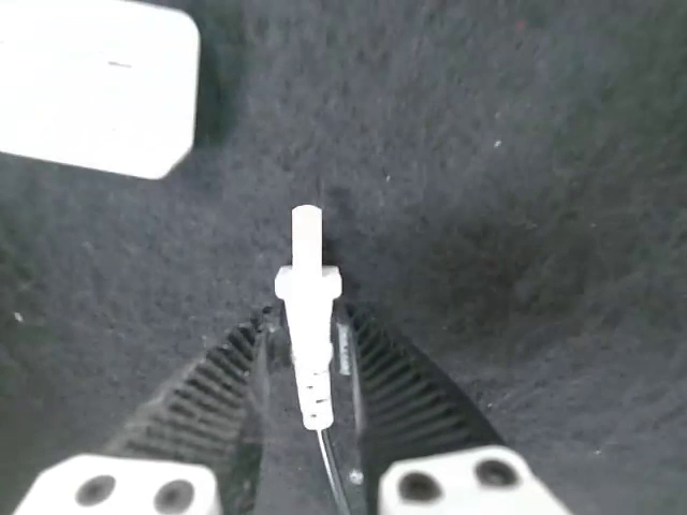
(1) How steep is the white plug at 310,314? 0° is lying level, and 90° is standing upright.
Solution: 12°.
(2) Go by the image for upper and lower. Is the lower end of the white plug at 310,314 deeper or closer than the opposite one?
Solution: Deeper.
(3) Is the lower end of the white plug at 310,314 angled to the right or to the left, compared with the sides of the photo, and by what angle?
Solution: 2° right.
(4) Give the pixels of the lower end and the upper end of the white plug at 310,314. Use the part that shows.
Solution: 314,430 and 306,205
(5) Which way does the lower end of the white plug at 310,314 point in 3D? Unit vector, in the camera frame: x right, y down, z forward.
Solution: x=0.02, y=0.96, z=0.29
